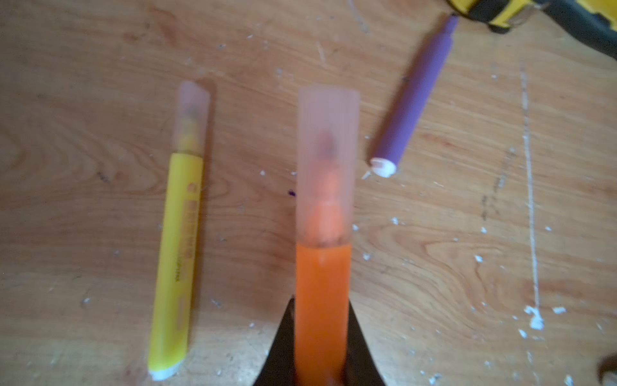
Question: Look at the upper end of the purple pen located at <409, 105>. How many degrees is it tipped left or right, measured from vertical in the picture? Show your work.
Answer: Ends: upper <452, 14>; lower <376, 174>
Result: 25 degrees right

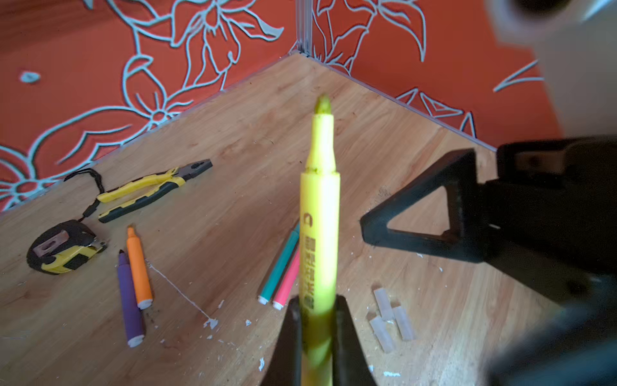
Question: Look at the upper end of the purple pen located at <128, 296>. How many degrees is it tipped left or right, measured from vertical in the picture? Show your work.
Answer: Ends: upper <120, 250>; lower <137, 345>
Result: 10 degrees left

